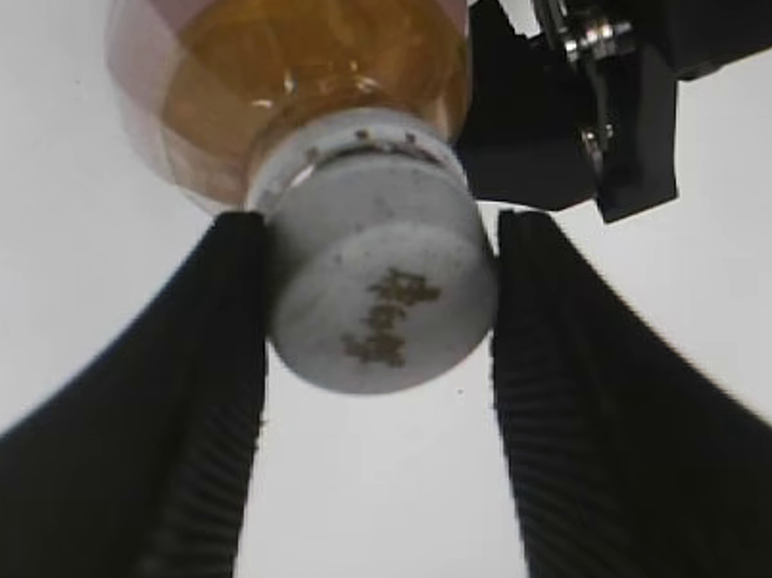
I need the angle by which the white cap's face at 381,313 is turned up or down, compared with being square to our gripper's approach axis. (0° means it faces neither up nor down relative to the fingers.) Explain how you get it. Normal (right, down, forward): x=0.15, y=0.56, z=-0.82
Fingers: x=-0.02, y=-0.59, z=0.81
Result: 2° up.
